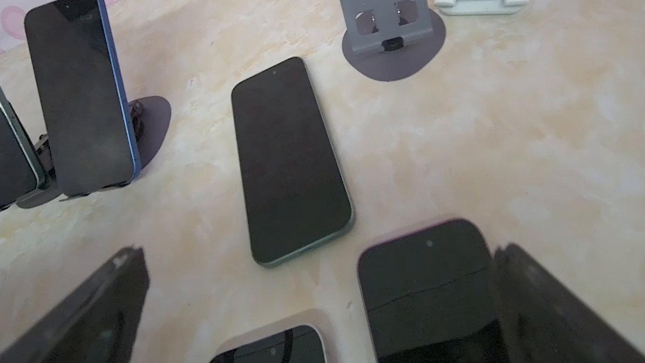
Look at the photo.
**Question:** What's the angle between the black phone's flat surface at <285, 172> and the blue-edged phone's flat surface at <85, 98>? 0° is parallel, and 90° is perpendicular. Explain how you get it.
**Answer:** Normal (right, down, forward): [-0.31, -0.37, -0.88]
Other normal: [-0.13, 0.29, -0.95]
Result: 40°

